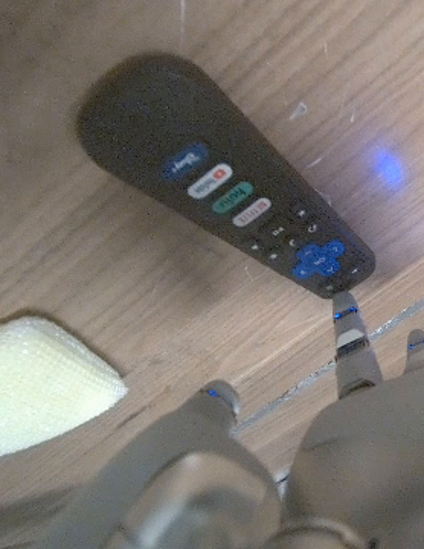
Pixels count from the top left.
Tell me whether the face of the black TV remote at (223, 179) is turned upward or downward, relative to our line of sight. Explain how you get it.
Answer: Normal (right, down, forward): x=0.11, y=0.71, z=-0.69
Result: down
